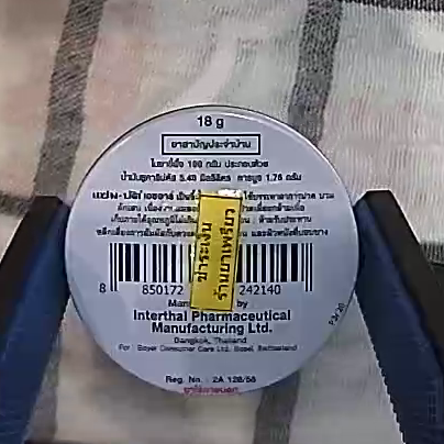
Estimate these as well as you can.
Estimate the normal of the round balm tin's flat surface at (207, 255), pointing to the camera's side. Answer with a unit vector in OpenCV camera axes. (0.02, 0.08, -1.00)
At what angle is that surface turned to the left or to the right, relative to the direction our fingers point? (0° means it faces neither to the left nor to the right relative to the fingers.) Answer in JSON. {"direction": "none", "degrees": 0}
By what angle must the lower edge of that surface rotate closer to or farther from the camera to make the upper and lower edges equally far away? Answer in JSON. {"turn": "closer", "degrees": 8}
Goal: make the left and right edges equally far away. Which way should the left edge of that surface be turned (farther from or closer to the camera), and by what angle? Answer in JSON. {"turn": "none", "degrees": 0}
